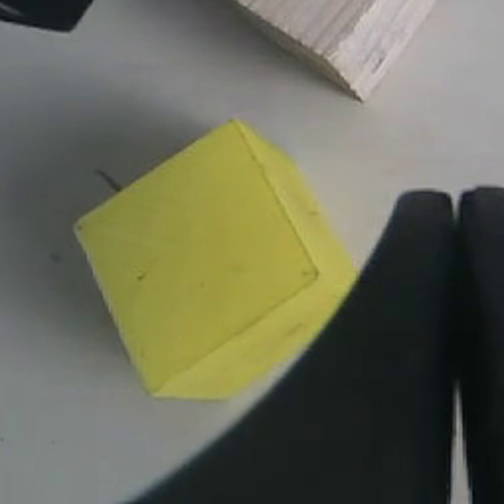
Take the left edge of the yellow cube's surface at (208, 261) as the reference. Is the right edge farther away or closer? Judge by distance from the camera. closer
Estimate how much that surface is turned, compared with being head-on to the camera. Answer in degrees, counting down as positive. -10
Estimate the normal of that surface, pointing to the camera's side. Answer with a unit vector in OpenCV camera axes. [-0.35, -0.17, -0.92]
